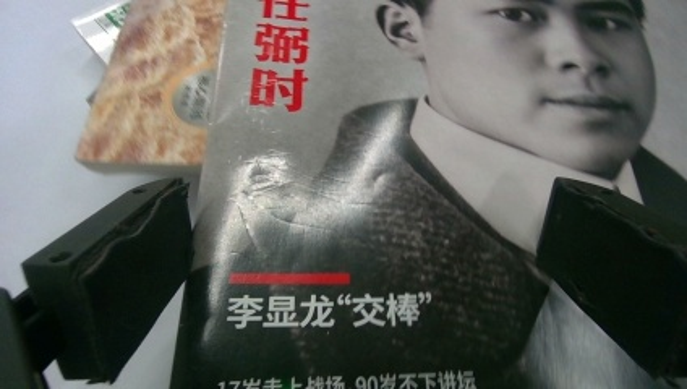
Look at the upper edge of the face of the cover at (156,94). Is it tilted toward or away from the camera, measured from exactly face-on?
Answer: Away.
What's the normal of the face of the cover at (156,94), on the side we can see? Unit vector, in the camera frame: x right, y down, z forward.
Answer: [0.08, -0.41, -0.91]
